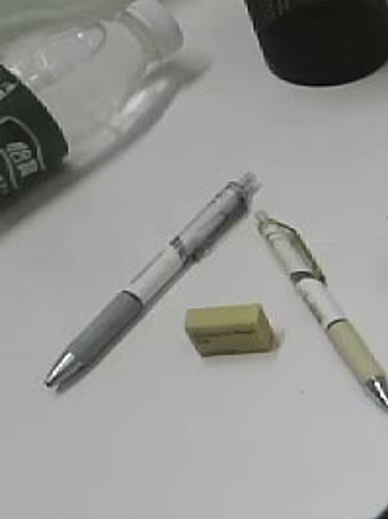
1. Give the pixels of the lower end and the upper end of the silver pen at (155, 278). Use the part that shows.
(47, 385) and (255, 177)
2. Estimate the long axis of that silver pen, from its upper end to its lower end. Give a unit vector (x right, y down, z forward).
x=-0.61, y=0.68, z=-0.41
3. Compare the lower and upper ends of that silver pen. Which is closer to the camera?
The lower end
